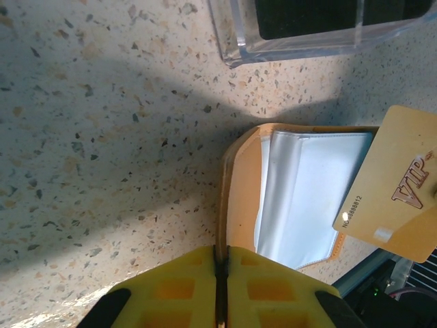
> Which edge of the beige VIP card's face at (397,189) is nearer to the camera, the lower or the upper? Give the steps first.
Normal (right, down, forward): x=-0.49, y=0.36, z=-0.80
Result: upper
